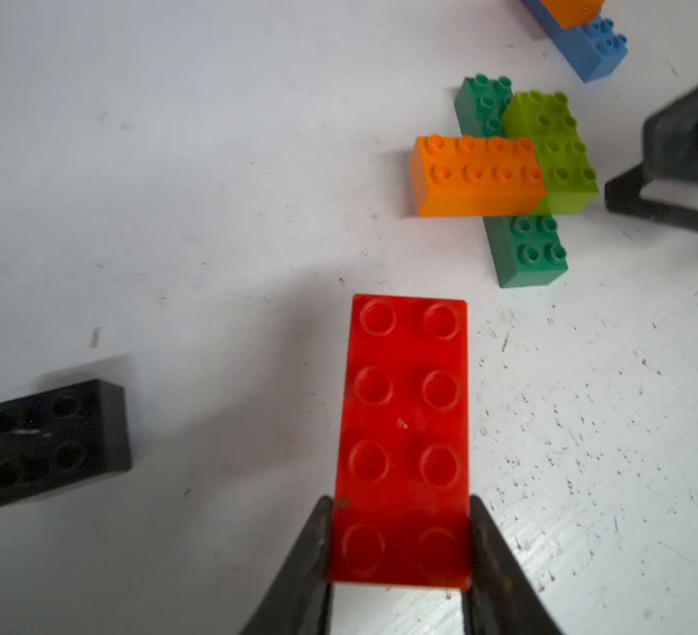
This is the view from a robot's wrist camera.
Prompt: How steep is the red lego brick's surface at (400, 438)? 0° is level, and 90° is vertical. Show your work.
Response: Normal (right, down, forward): x=-0.10, y=-0.29, z=-0.95
Up: x=0.08, y=-0.32, z=-0.94
Result: 10°

